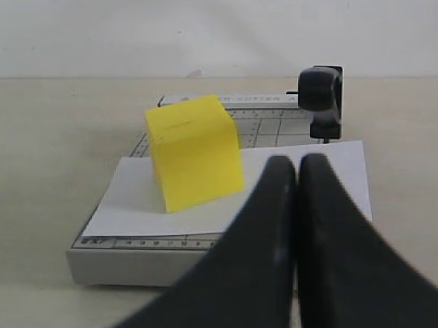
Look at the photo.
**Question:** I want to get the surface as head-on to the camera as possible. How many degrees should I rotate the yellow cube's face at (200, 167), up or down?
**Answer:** Turn it 32 degrees up.

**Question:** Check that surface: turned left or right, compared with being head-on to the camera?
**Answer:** Right.

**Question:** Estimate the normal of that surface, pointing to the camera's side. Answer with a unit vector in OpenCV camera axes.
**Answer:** [0.28, 0.51, -0.81]

